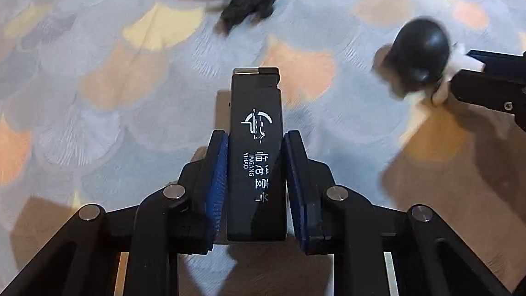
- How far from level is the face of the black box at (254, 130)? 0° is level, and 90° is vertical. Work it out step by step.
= Normal (right, down, forward): [0.01, -0.33, -0.94]
Up: [0.04, -0.35, -0.94]
Result: 2°
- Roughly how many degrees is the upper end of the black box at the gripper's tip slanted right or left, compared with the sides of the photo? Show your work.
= Ends: upper (258, 68); lower (251, 241)
Result: right by 2°
